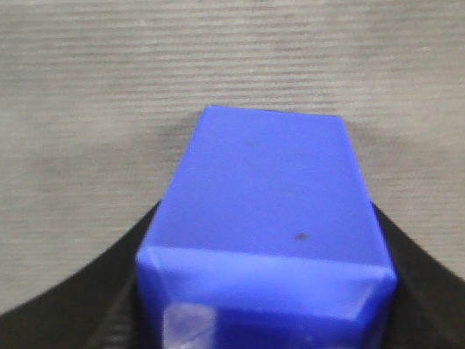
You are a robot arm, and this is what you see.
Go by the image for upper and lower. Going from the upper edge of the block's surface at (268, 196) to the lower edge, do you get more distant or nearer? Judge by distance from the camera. Nearer
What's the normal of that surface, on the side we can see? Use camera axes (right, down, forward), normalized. (0.03, -0.83, -0.56)
